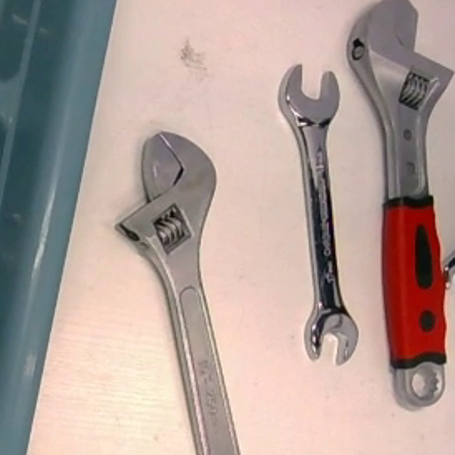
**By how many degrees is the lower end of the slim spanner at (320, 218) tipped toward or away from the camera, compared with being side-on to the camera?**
7° toward

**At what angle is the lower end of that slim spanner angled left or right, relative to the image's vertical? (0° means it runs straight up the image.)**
4° right

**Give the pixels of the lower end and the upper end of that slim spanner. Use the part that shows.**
(331, 363) and (308, 62)

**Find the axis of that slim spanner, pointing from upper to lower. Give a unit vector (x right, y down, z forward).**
(0.13, 0.98, -0.13)

